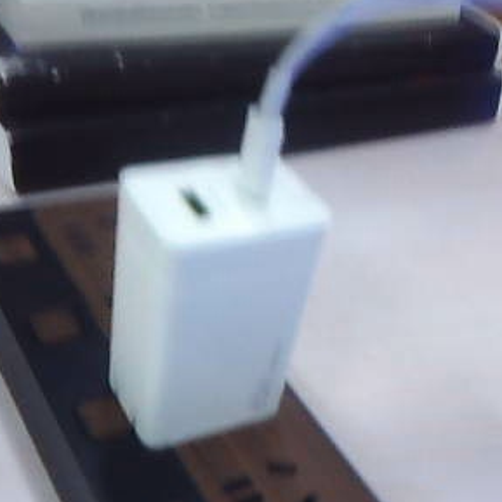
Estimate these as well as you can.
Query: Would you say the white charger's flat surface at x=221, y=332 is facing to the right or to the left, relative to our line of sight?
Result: right
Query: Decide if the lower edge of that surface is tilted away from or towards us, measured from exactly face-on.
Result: away
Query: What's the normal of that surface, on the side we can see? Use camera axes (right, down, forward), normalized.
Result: [0.40, 0.56, -0.72]
